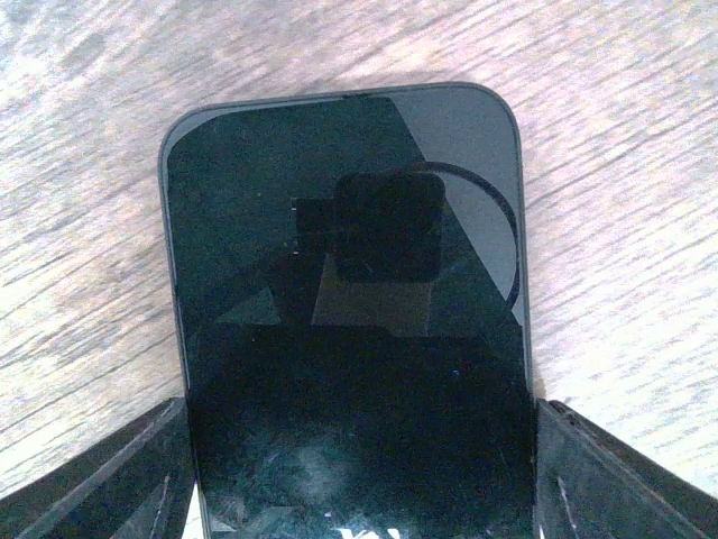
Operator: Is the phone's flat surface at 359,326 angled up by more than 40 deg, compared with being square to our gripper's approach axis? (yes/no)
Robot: No.
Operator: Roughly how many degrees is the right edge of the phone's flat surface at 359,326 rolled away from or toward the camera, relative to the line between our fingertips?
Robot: 1 deg toward.
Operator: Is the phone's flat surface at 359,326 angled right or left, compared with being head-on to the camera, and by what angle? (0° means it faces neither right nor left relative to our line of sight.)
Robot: 2 deg left.
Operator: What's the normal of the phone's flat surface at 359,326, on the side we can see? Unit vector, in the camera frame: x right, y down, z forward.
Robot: [-0.03, 0.06, -1.00]
